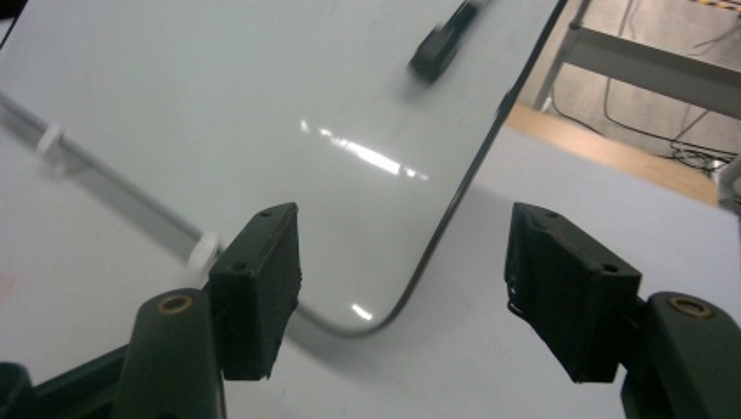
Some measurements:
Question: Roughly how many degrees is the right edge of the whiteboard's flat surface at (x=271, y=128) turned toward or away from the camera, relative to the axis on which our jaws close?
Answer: 17° toward the camera

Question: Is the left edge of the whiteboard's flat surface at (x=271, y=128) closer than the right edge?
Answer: no

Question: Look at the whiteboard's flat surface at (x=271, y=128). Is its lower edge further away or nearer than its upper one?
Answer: nearer

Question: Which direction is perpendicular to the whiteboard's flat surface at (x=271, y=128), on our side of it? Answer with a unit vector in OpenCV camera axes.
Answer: [-0.29, -0.15, -0.95]

